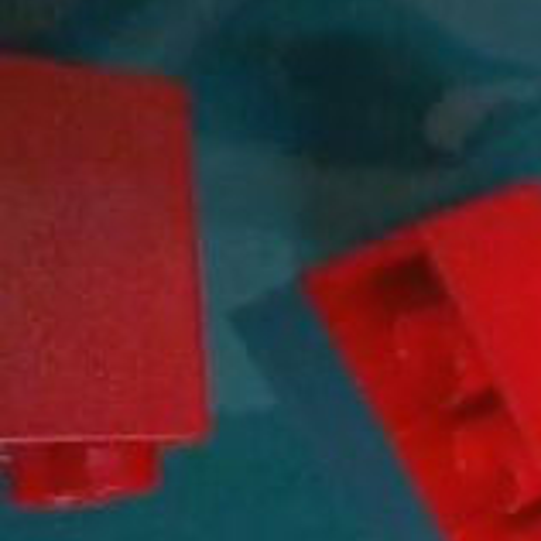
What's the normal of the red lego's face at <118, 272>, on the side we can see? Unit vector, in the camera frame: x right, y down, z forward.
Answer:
x=0.32, y=-0.20, z=-0.93
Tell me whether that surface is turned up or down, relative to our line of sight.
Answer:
up
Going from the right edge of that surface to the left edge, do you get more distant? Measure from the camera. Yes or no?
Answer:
no
